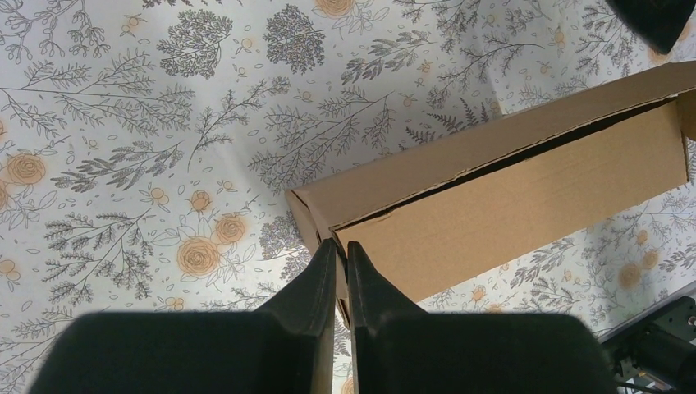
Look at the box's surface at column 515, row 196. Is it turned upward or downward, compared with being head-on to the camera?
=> Down
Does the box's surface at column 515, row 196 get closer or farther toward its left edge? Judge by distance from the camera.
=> Closer
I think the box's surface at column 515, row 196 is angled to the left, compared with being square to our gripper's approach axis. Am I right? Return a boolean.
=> False
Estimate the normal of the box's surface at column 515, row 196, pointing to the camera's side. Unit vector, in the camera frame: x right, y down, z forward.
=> [0.25, 0.15, -0.96]
